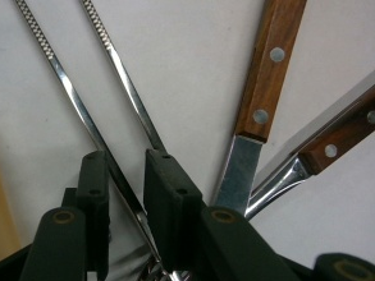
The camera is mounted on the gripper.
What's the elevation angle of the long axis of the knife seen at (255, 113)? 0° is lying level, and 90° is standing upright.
2°.
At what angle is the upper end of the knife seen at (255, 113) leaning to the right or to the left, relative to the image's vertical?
To the right by 17°.
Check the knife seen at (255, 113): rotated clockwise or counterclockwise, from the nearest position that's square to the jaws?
Clockwise.
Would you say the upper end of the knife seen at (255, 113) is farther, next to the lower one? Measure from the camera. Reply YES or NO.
YES
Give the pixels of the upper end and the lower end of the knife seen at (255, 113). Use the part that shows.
(289, 0) and (227, 209)
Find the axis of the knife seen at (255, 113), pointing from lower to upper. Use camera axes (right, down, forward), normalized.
x=0.27, y=-0.95, z=0.15
